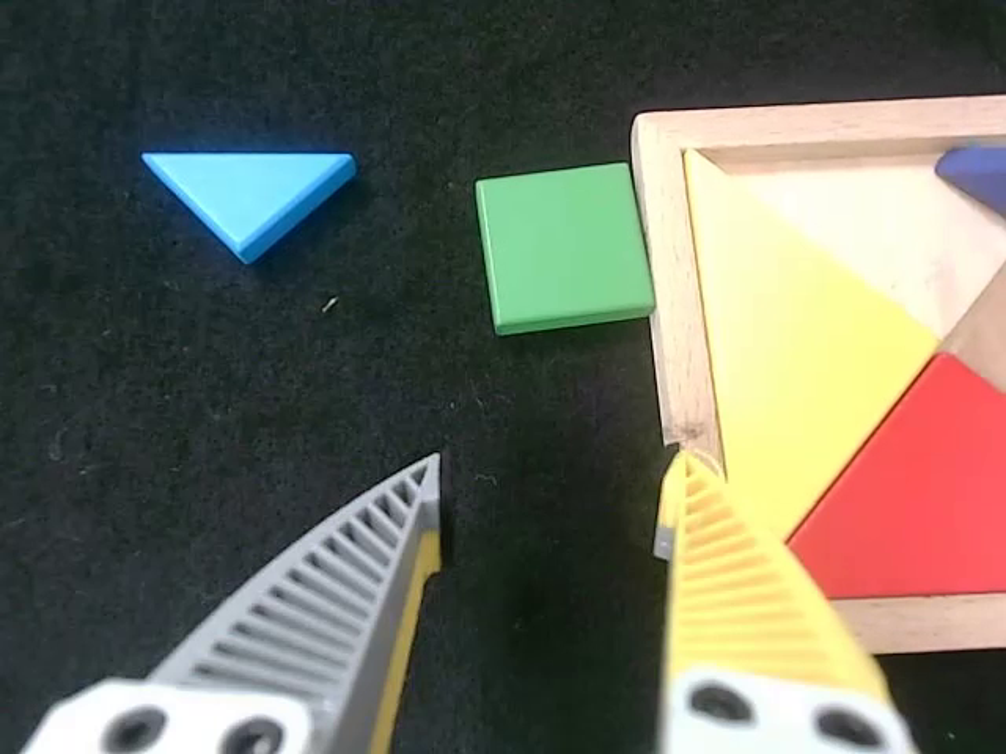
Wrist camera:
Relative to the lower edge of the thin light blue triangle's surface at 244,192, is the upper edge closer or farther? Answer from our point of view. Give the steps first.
Normal (right, down, forward): x=0.03, y=-0.27, z=-0.96
Result: farther

